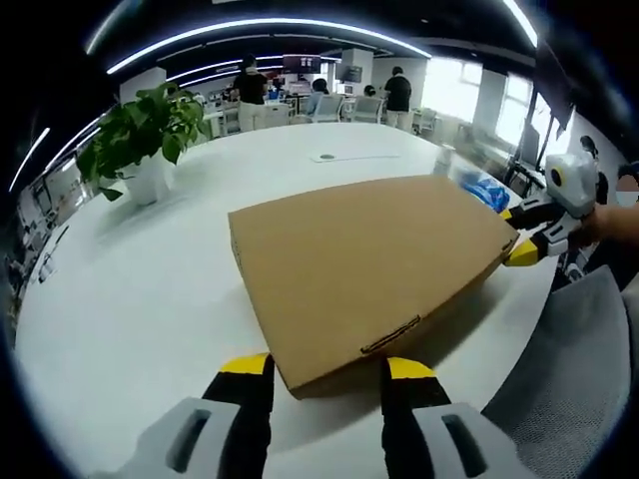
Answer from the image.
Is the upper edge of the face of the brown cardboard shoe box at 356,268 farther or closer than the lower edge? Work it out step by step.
Normal (right, down, forward): [0.02, -0.74, -0.67]
Result: farther
